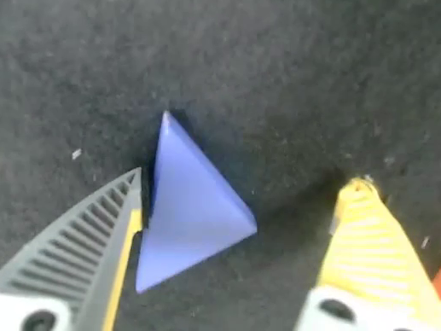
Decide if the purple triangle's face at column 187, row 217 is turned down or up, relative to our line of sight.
Down
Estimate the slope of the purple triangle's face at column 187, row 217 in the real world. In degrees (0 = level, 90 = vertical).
2°
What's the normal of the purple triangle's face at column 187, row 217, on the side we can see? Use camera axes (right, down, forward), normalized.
[0.07, 0.60, -0.79]
